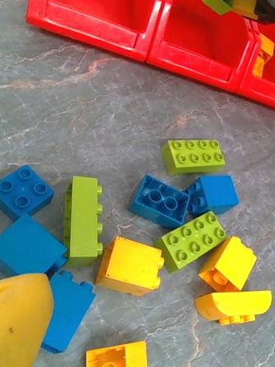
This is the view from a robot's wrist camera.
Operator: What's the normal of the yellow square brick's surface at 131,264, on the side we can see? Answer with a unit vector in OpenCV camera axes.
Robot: x=0.34, y=-0.40, z=-0.85
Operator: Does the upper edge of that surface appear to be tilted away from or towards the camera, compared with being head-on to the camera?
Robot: away from the camera
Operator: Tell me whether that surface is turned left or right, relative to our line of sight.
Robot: right
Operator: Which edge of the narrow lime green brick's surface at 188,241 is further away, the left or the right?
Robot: the right edge
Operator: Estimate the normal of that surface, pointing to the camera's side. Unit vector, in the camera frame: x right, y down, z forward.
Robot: x=0.32, y=-0.40, z=-0.86
